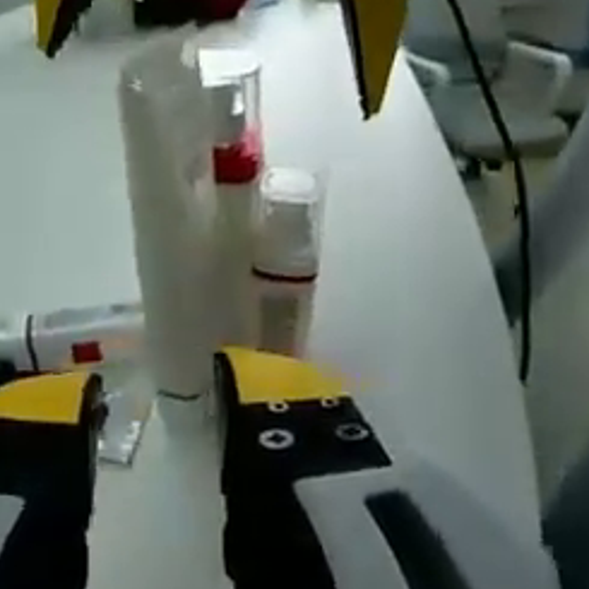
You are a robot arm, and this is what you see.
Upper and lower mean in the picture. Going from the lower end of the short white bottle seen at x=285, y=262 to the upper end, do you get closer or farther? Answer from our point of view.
Closer

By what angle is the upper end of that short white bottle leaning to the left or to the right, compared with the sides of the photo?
Right by 3°

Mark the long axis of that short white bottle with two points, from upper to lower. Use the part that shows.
x=288, y=169 and x=280, y=354

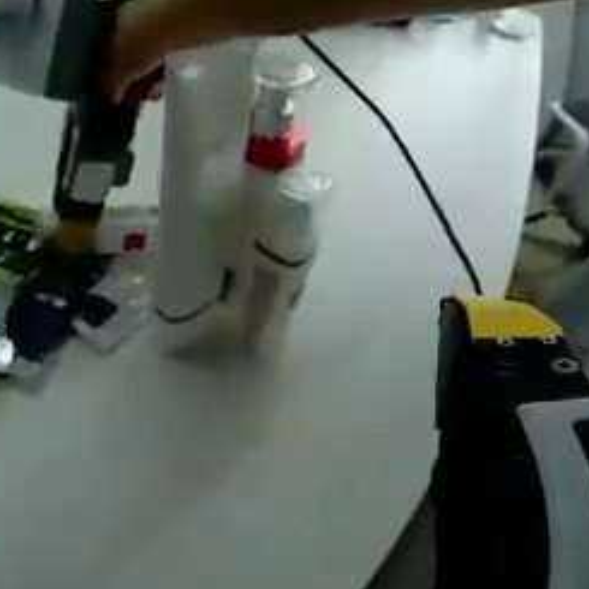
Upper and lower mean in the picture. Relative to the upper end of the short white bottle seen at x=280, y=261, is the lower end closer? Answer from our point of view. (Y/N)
N

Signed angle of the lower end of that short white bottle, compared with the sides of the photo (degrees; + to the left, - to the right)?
14

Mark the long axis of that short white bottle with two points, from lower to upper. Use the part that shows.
x=255, y=352 and x=302, y=169

